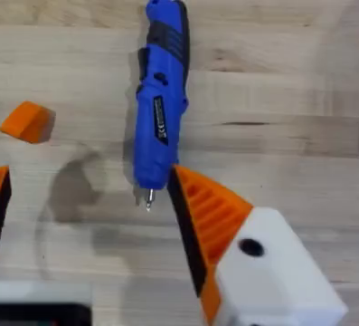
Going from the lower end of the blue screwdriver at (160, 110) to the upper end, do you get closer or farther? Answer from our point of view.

farther

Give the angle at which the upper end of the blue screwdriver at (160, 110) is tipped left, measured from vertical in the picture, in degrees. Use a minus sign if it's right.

-6

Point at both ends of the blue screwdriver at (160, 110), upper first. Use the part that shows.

(172, 0) and (149, 210)

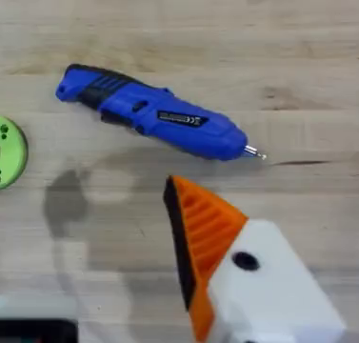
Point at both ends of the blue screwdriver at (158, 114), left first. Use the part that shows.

(62, 74) and (265, 158)

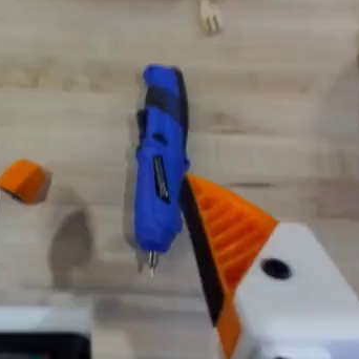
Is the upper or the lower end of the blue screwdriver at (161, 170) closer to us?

lower

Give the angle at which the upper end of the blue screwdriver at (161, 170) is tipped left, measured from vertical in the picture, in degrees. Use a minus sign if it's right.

-4

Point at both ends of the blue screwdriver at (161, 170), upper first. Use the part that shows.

(168, 65) and (153, 275)

